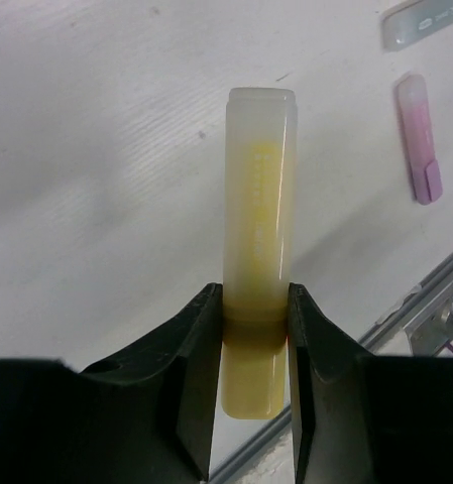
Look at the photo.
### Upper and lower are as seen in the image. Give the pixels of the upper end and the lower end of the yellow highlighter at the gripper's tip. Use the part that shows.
(264,87) and (251,419)

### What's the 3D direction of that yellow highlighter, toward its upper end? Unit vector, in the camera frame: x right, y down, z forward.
x=0.02, y=-0.98, z=-0.19

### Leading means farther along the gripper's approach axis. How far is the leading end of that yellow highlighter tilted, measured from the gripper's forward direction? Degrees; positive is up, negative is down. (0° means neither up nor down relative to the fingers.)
51

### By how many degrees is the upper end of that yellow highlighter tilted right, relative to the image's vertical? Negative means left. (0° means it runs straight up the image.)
2

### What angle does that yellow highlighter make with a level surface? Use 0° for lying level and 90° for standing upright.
12°

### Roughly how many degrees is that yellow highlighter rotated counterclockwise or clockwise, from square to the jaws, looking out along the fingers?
Clockwise by 4°

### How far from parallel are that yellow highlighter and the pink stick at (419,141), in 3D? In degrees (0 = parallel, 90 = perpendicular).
34°

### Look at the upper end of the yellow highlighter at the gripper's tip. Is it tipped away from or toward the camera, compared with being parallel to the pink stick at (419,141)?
Away

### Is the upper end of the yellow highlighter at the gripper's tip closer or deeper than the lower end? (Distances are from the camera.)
Closer

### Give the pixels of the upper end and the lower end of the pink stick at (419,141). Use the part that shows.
(408,75) and (429,204)

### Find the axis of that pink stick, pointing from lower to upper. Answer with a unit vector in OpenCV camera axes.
x=-0.41, y=-0.76, z=-0.51

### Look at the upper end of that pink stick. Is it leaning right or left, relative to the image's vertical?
Left

